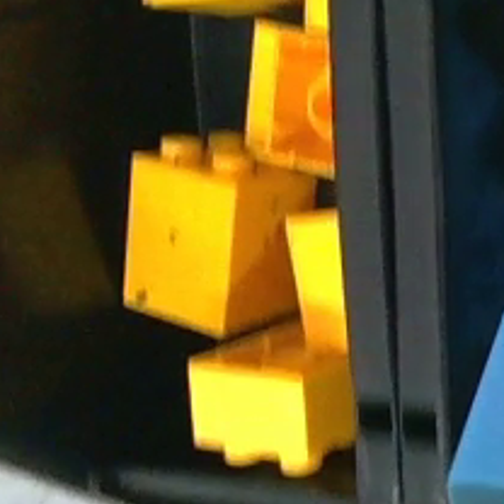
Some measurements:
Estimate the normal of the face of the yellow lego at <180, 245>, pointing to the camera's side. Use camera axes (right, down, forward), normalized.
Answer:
(-0.61, 0.16, -0.78)
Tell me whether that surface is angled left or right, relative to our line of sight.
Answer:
left
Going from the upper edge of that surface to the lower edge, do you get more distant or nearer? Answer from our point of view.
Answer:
more distant
